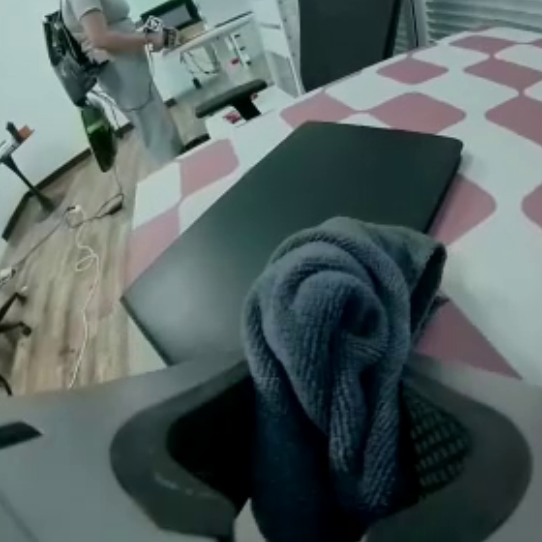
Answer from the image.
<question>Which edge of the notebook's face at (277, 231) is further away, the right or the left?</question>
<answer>left</answer>
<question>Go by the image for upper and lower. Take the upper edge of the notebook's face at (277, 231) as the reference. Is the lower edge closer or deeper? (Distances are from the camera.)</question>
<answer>closer</answer>
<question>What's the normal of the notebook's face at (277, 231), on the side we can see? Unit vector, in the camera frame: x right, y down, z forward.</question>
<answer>x=-0.39, y=-0.53, z=-0.75</answer>
